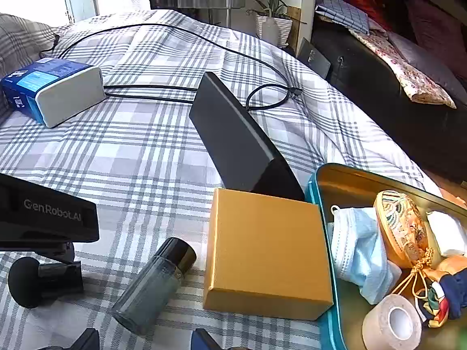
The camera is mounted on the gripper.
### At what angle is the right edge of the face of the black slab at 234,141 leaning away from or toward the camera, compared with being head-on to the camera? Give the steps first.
Normal (right, down, forward): [-0.86, -0.08, -0.50]
Result: 60° toward.

